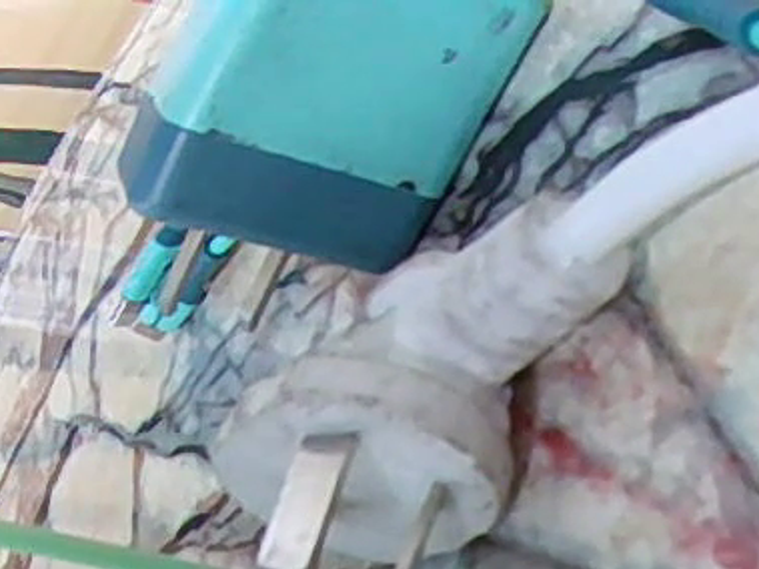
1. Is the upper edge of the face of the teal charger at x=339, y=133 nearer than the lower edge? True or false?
True.
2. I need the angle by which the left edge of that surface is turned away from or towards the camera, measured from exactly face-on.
16 deg towards the camera.
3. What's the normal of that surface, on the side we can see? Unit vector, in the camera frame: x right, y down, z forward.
x=0.29, y=0.40, z=-0.87
